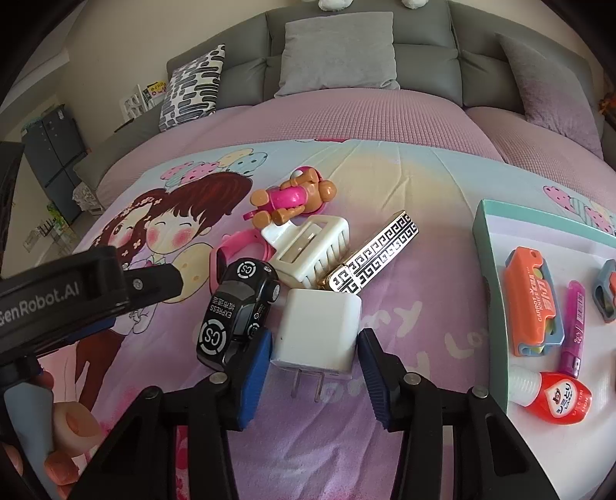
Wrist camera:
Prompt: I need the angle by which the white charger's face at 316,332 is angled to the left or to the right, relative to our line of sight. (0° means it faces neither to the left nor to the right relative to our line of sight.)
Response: 6° left.

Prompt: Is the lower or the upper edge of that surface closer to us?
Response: Lower.

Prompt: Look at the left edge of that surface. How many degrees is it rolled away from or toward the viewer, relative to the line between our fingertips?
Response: 7° away.

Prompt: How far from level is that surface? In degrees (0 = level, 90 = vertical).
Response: 6°.

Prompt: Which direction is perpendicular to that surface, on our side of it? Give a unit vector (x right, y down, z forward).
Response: [-0.13, -0.60, -0.79]

